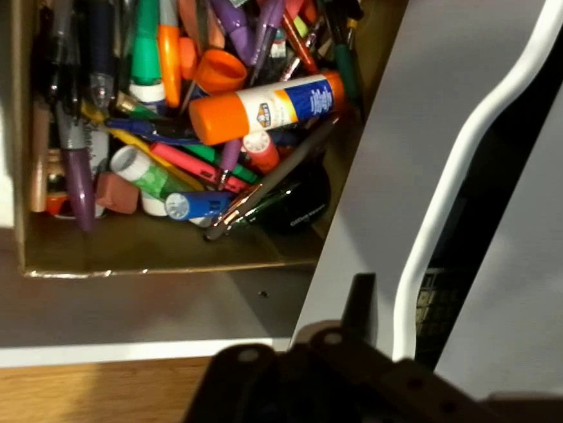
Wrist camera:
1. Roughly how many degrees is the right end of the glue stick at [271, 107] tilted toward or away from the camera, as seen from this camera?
away from the camera by 22 deg
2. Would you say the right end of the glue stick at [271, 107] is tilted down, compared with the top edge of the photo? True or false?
false
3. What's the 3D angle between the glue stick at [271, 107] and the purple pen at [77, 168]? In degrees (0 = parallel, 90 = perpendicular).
76 deg
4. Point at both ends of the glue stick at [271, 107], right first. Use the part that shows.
[343, 87] and [193, 127]
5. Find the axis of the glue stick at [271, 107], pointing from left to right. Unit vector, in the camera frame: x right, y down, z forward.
(0.88, -0.37, 0.31)
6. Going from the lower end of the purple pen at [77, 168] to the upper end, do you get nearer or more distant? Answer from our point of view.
nearer
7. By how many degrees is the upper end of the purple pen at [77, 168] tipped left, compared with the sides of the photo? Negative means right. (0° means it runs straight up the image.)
10
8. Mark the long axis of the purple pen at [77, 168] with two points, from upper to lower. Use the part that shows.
[66, 102] and [87, 232]
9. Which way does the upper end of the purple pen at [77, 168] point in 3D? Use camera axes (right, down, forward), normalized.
(0.01, -0.94, -0.35)
